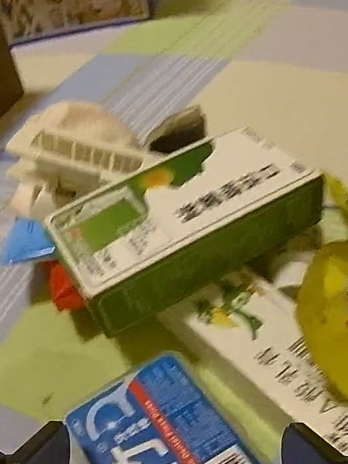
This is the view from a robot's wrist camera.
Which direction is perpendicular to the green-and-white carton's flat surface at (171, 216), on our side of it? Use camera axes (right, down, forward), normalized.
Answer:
(-0.15, -0.69, -0.71)
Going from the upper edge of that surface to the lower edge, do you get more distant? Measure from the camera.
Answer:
Nope.
